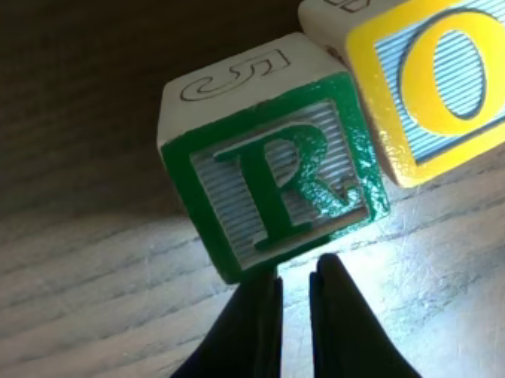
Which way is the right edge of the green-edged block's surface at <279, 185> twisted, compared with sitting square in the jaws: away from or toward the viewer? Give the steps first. Normal (right, down, forward): (0.07, 0.41, -0.91)
Line between the fingertips: (1.00, 0.02, -0.08)
Result: Away
